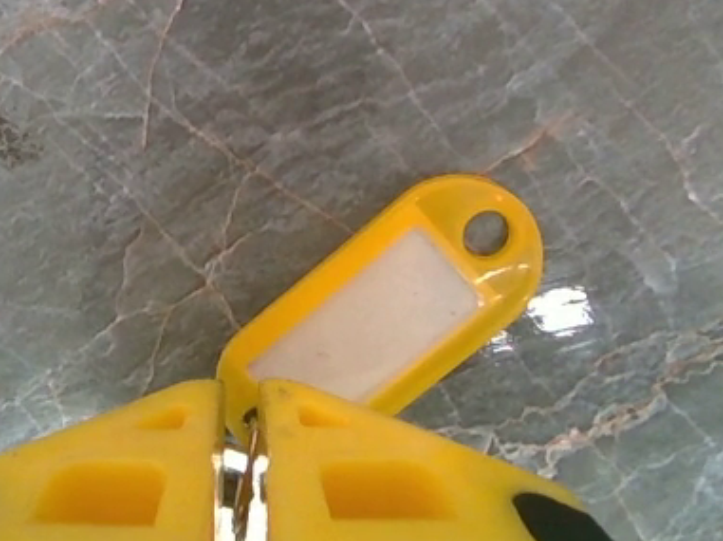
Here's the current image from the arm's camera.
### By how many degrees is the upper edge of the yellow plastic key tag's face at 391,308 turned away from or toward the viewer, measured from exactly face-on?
toward by 21 degrees

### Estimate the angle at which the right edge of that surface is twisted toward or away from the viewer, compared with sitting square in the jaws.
toward by 2 degrees

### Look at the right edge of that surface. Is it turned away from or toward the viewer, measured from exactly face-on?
away

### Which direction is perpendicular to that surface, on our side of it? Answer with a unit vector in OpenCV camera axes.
(0.11, 0.31, -0.94)

